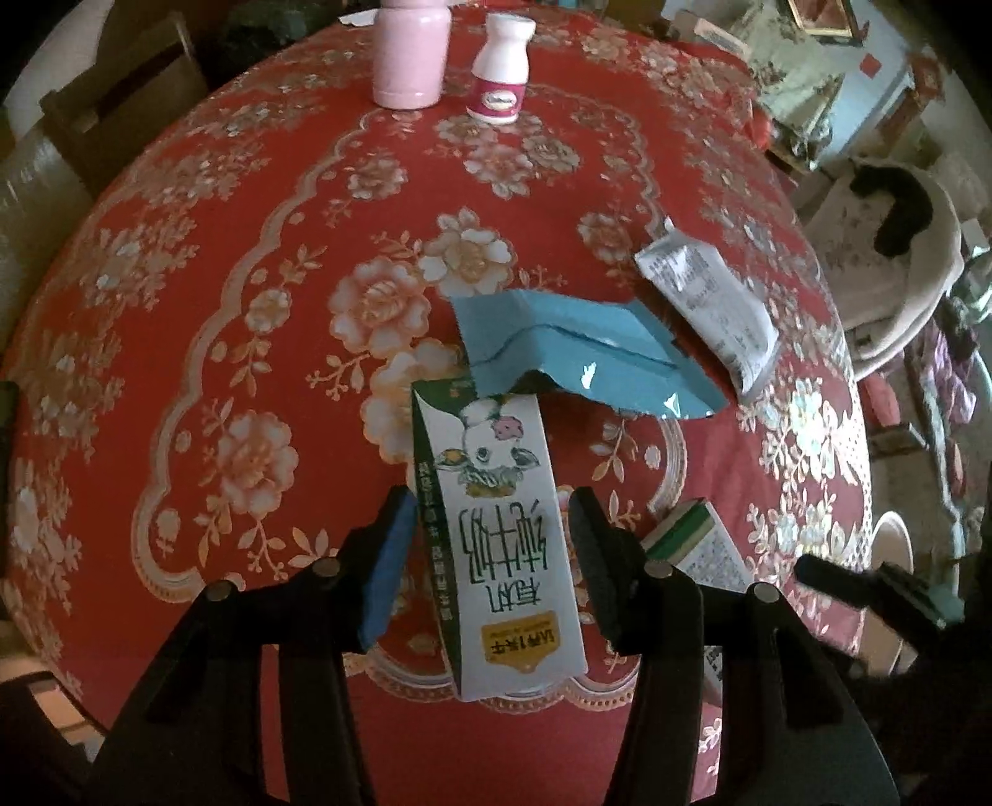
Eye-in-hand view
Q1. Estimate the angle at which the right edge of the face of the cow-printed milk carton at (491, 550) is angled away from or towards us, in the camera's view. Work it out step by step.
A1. Normal (right, down, forward): [0.15, -0.37, -0.92]
Result: away by 8°

